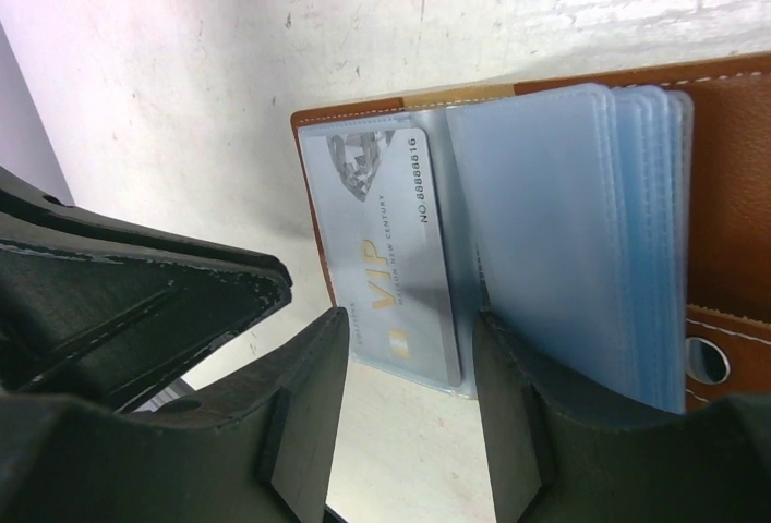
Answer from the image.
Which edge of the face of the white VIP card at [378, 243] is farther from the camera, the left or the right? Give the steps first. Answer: Normal (right, down, forward): [-0.66, 0.31, -0.68]
Result: Left.
